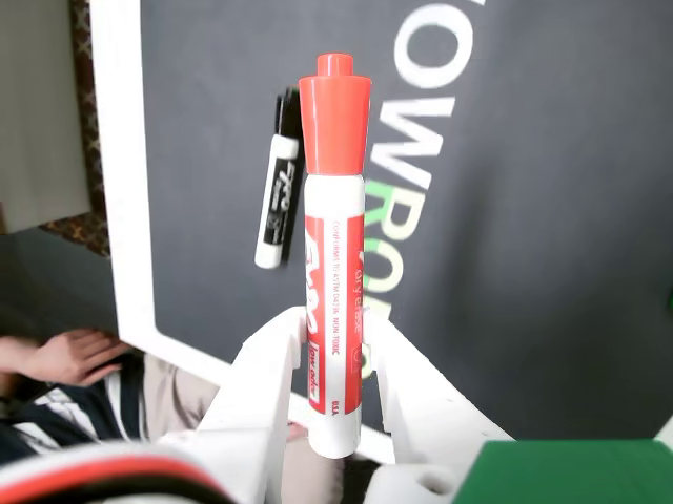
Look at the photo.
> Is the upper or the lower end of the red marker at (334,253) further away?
The lower end
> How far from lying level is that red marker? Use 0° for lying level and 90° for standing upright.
6 degrees
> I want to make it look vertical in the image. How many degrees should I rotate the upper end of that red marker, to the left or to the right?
Turn it 1 degree to the left
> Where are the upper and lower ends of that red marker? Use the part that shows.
(337,54) and (332,457)
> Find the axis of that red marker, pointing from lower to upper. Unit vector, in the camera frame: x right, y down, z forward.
(0.01, -0.97, -0.23)
